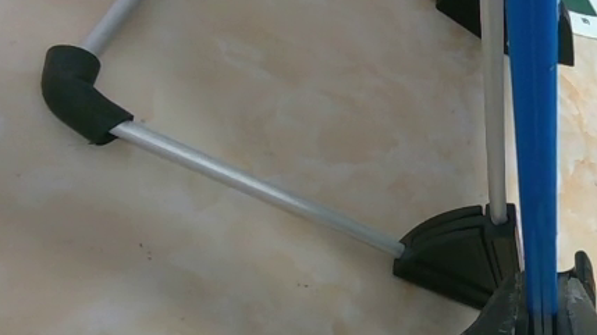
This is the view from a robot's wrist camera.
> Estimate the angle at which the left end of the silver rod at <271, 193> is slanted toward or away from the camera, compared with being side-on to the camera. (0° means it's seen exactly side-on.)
toward the camera by 8°
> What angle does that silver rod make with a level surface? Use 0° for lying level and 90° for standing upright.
1°
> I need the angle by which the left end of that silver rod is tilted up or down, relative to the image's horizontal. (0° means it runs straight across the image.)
up by 23°
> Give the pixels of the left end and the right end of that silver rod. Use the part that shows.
<113, 126> and <403, 250>
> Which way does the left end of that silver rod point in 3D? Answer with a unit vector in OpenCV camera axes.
[-0.89, -0.43, -0.15]
